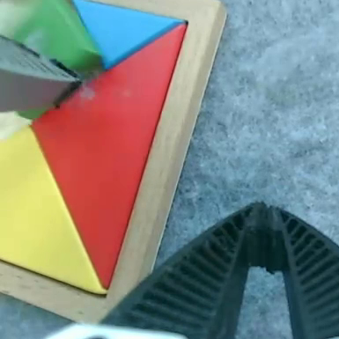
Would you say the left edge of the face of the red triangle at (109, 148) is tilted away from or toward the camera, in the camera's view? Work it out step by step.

Normal (right, down, forward): (-0.42, -0.07, -0.90)
Result: Away

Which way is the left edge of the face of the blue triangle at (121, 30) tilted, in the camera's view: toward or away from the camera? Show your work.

Normal (right, down, forward): (-0.43, -0.11, -0.90)
Result: Away

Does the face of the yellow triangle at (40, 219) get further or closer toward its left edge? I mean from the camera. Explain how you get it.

Normal (right, down, forward): (-0.45, -0.06, -0.89)
Result: Further

